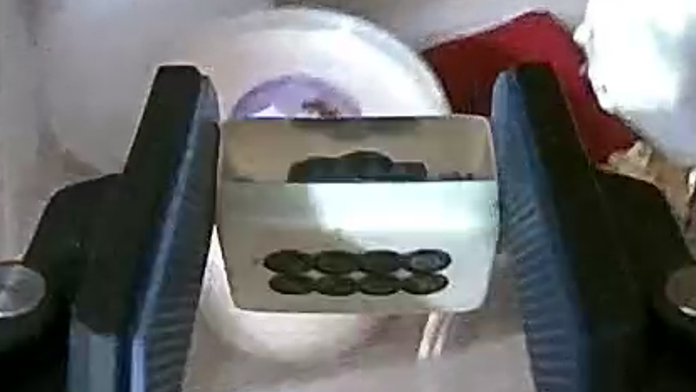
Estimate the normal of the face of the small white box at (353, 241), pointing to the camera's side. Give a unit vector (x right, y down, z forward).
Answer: x=-0.05, y=0.61, z=-0.79
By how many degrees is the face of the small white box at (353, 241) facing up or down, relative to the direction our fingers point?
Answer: 2° down.
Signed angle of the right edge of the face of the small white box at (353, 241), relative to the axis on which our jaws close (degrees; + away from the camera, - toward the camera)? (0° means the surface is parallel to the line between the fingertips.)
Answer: -3
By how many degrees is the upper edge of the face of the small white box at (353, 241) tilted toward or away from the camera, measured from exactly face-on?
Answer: 40° toward the camera.
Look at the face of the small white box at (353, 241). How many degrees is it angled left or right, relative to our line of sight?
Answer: 4° left.
